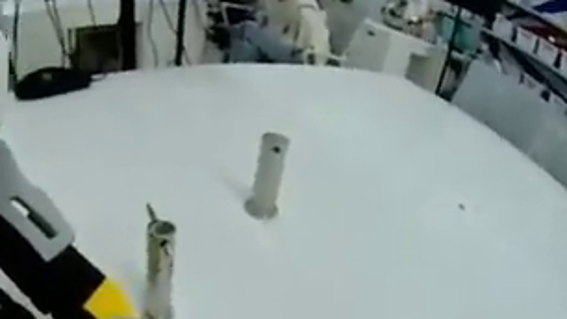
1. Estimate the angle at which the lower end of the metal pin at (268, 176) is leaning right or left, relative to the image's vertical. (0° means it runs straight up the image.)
11 degrees left
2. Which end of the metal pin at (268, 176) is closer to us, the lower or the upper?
upper
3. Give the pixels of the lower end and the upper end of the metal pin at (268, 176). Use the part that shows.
(259, 218) and (275, 133)
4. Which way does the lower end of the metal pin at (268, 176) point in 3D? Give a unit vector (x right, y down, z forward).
[-0.20, 0.88, 0.43]
